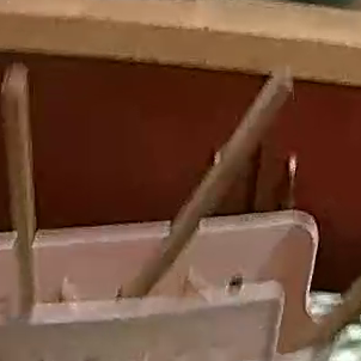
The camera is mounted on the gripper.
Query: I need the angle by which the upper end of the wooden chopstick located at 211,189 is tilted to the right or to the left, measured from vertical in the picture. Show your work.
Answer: Ends: upper 288,73; lower 130,303
Result: 35 degrees to the right
